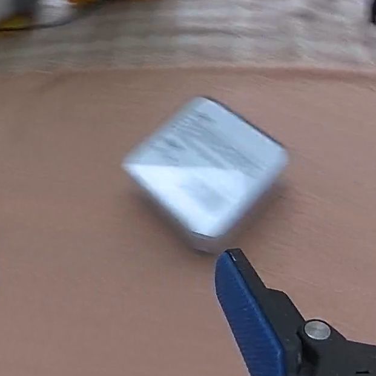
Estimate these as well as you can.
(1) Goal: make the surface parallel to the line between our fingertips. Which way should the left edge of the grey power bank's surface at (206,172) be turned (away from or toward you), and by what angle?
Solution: Turn it 17° toward me
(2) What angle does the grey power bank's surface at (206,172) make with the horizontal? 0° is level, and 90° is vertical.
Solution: 1°
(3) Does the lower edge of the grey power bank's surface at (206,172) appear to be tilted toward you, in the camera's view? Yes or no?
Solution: Yes
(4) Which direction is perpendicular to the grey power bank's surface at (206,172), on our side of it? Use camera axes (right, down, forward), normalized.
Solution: (-0.10, -0.46, -0.88)
